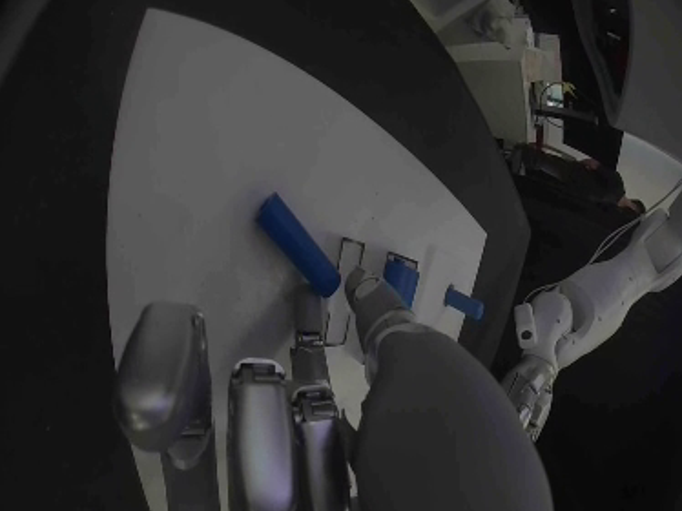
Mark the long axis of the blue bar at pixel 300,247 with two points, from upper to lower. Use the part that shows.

264,203 and 334,292

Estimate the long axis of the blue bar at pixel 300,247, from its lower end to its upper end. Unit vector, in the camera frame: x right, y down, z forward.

[-0.52, -0.65, -0.55]

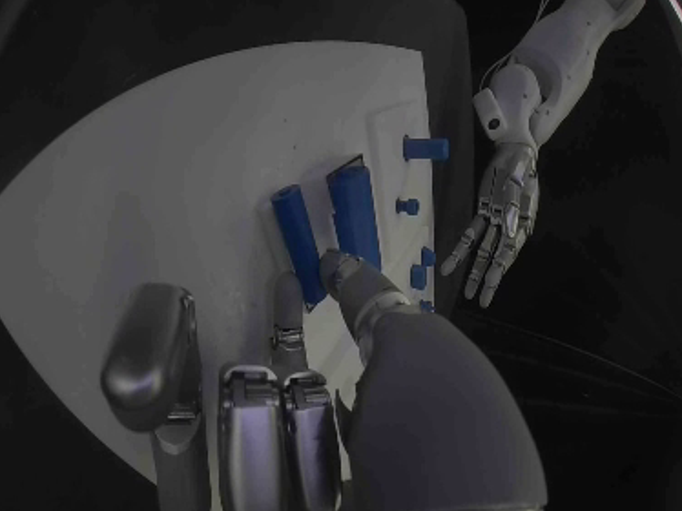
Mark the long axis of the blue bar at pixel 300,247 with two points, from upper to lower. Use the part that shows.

284,189 and 317,304

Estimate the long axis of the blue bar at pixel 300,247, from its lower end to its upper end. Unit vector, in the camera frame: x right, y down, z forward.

[-0.25, -0.89, -0.40]

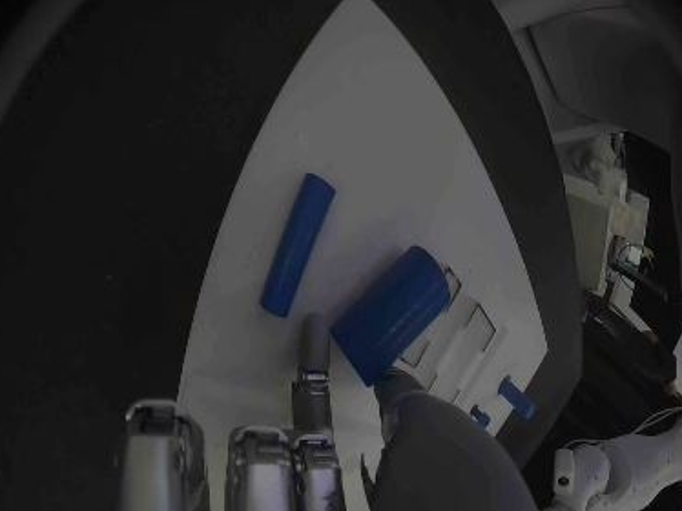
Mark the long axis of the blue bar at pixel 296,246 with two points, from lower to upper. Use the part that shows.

273,314 and 322,179

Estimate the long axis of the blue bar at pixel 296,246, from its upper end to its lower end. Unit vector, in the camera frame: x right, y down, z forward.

[-0.44, 0.90, 0.01]

